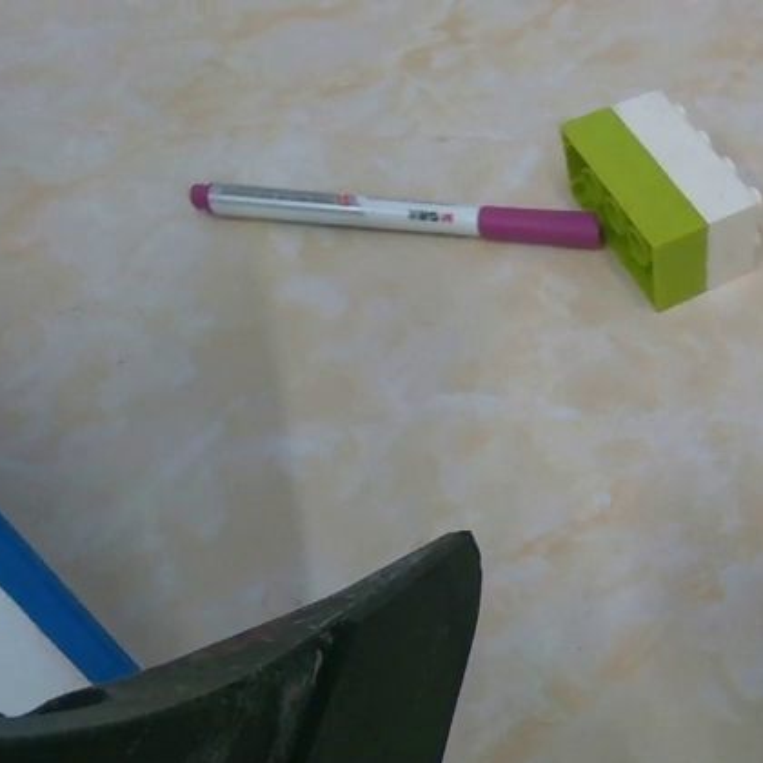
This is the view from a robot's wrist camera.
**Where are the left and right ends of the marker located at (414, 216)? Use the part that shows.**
(191, 198) and (602, 232)

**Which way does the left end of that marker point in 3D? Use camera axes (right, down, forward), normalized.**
[-0.90, -0.07, 0.42]

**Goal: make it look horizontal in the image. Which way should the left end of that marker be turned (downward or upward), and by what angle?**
turn it 5° down

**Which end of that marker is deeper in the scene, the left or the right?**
left

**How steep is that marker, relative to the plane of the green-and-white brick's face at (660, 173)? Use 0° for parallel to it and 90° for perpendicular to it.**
1°

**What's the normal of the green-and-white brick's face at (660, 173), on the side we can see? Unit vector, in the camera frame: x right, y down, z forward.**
[-0.30, -0.55, -0.78]

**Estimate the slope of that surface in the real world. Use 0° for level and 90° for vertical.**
0°

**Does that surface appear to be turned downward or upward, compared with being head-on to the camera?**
up

